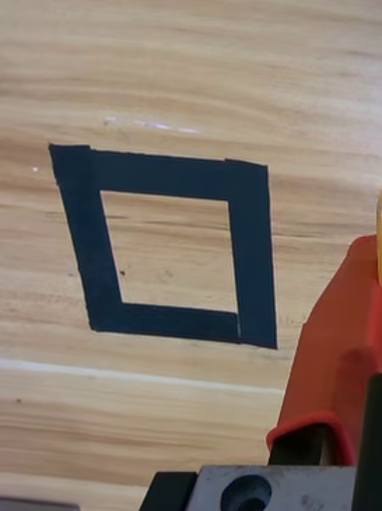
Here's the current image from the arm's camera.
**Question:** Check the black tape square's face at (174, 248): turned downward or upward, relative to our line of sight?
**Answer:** down

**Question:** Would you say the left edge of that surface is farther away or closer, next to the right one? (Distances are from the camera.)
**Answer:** farther away

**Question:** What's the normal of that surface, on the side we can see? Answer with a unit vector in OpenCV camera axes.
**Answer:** x=-0.43, y=0.46, z=-0.77

